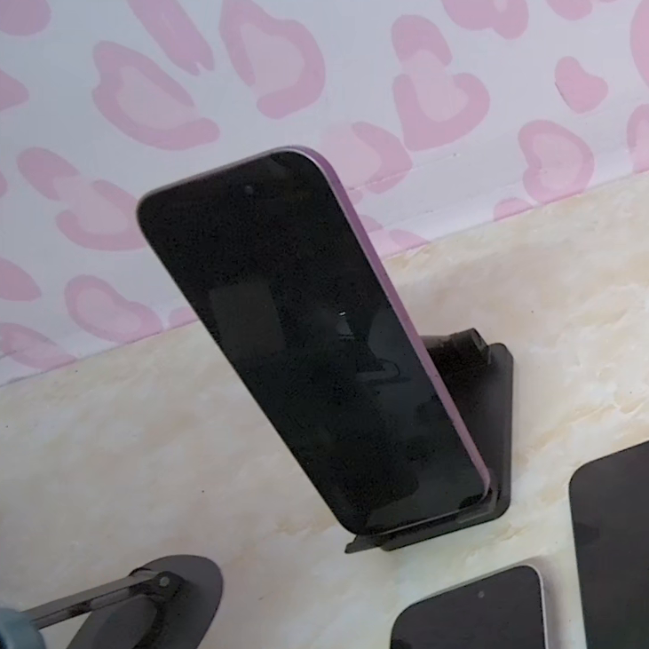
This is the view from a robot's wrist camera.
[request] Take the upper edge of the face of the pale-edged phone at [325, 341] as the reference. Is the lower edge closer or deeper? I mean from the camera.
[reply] deeper
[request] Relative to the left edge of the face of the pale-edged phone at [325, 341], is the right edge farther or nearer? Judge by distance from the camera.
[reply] nearer
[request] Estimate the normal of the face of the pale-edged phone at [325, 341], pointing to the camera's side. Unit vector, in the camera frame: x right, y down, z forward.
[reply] [-0.40, 0.35, -0.85]
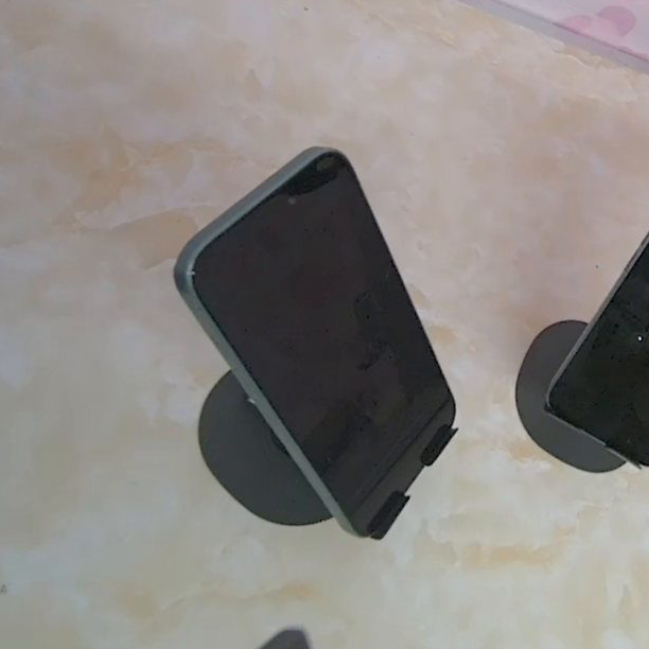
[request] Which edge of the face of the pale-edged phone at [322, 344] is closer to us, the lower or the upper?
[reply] upper
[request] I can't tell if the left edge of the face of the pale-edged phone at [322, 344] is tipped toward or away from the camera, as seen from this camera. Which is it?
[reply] toward
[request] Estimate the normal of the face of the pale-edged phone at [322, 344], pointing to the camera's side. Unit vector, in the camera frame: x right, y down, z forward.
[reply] [0.67, 0.21, -0.71]
